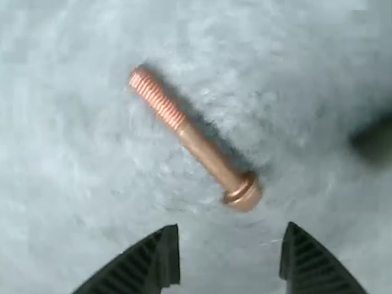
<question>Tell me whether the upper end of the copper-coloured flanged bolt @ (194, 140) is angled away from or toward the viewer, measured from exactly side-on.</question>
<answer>toward</answer>
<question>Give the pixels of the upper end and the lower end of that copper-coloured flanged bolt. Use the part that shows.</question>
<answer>(132, 72) and (255, 206)</answer>
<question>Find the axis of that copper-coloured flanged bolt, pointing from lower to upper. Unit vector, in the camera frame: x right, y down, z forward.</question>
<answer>[-0.66, -0.72, -0.21]</answer>
